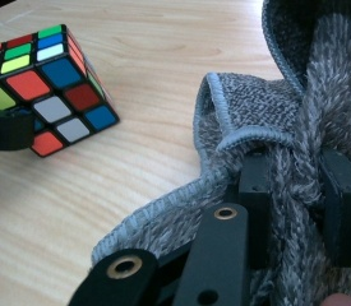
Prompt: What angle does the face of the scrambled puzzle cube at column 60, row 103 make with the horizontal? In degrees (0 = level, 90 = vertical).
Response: 88°

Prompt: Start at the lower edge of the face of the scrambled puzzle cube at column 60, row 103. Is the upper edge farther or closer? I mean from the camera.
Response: Closer

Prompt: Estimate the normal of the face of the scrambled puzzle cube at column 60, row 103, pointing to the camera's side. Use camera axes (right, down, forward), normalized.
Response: [0.32, 0.62, -0.72]

